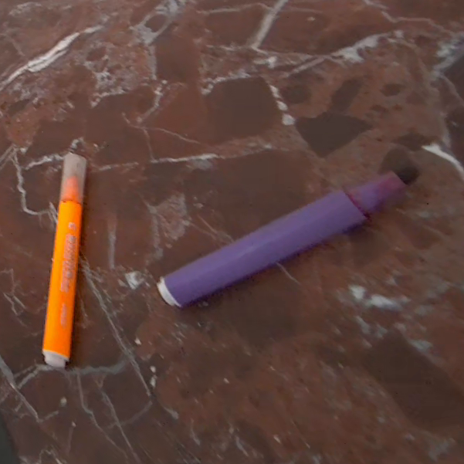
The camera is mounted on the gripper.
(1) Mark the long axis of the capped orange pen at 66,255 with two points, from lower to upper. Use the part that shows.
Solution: 54,366 and 77,153
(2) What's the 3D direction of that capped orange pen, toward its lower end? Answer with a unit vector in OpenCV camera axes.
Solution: x=-0.01, y=0.91, z=-0.41
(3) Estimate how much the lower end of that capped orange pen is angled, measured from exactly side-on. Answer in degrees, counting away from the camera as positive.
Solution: -20
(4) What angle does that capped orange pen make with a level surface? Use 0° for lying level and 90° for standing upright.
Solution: 0 degrees.
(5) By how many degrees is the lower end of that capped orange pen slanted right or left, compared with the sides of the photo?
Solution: Left by 6 degrees.
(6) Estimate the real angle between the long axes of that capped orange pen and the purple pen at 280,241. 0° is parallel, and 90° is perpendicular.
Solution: 67 degrees.
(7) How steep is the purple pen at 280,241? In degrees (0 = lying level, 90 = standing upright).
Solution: 1 degree.
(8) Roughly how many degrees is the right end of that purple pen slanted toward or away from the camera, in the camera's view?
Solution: Toward by 10 degrees.
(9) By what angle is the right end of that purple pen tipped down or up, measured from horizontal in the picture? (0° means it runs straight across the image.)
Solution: Up by 26 degrees.
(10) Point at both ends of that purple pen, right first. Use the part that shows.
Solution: 420,172 and 163,299
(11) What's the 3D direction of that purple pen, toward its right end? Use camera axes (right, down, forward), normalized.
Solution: x=0.83, y=-0.52, z=-0.21
